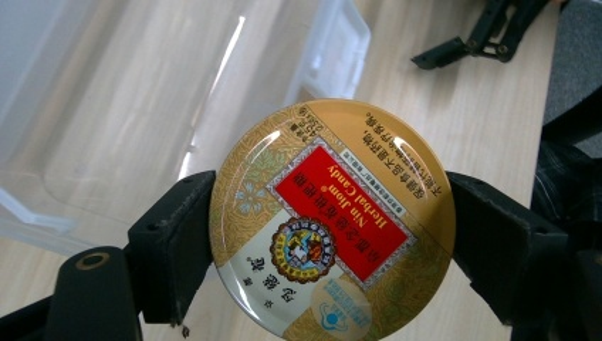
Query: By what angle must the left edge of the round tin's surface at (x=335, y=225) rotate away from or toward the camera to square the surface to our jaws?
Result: Turn it 1 degree away from the camera.
